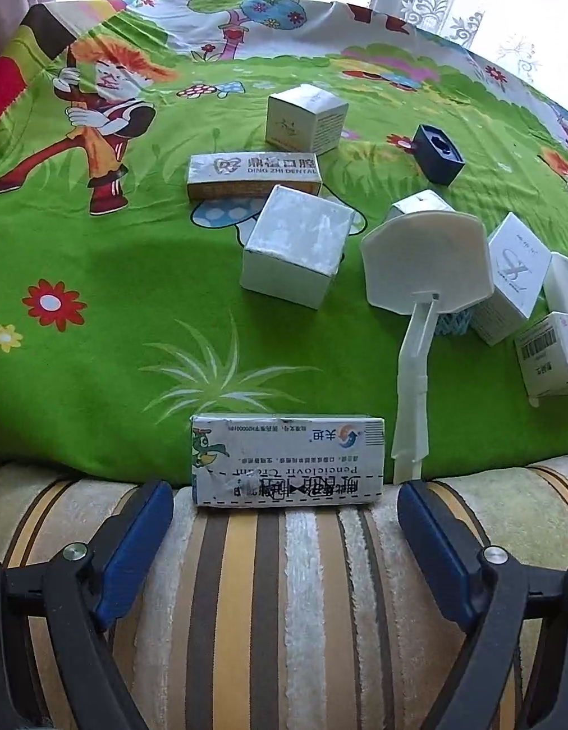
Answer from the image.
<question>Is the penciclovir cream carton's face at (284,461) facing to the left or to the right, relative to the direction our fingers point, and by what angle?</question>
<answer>right by 6°</answer>
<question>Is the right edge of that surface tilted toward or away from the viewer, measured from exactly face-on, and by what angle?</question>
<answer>away by 6°</answer>
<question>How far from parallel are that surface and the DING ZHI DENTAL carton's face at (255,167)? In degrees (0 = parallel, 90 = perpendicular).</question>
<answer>11°</answer>
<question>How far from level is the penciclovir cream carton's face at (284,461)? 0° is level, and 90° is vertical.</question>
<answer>13°</answer>
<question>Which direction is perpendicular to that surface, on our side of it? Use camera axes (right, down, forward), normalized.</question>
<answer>(0.11, -0.12, -0.99)</answer>
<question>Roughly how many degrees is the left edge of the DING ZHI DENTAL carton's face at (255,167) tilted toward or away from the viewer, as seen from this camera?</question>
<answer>toward by 4°</answer>
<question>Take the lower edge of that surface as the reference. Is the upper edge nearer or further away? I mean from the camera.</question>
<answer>further away</answer>
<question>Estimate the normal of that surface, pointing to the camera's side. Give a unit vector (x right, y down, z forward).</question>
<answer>(0.11, -0.30, -0.95)</answer>
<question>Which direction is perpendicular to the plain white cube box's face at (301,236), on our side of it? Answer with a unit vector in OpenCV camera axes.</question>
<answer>(0.12, -0.27, -0.96)</answer>
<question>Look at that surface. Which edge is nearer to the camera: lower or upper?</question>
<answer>lower</answer>
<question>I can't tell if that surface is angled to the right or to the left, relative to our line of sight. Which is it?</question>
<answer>right</answer>
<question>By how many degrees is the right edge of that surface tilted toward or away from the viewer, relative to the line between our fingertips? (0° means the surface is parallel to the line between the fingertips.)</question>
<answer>away by 6°</answer>
